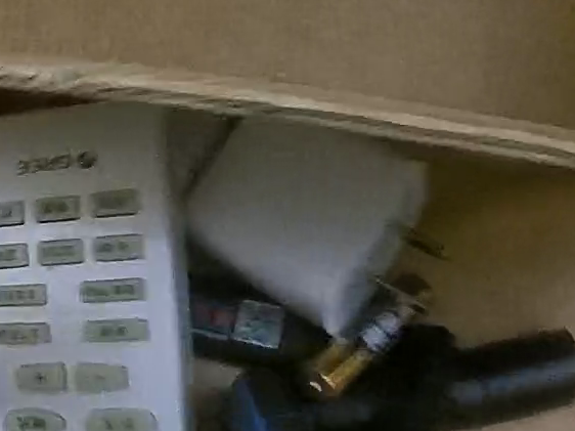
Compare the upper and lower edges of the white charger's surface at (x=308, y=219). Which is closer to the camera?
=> Lower.
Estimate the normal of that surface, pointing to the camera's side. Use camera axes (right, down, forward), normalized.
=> (-0.08, -0.22, -0.97)
